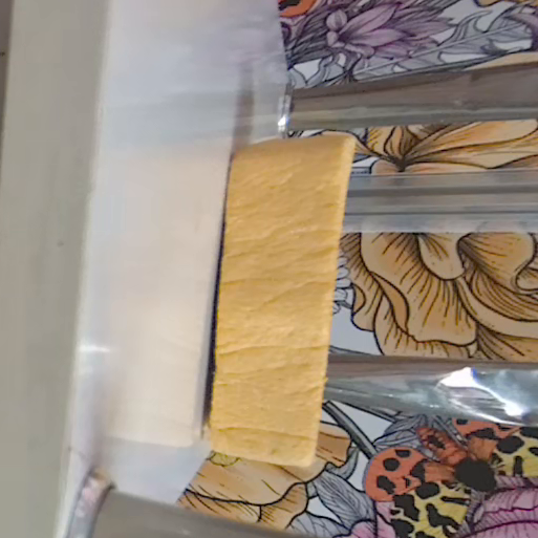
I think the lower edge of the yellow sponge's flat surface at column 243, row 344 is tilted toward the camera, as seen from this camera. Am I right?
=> no
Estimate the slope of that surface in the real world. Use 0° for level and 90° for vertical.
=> 83°
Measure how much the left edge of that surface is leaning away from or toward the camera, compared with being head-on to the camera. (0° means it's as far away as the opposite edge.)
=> away from the camera by 11°
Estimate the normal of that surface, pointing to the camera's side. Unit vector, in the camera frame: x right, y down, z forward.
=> (-0.17, 0.11, -0.98)
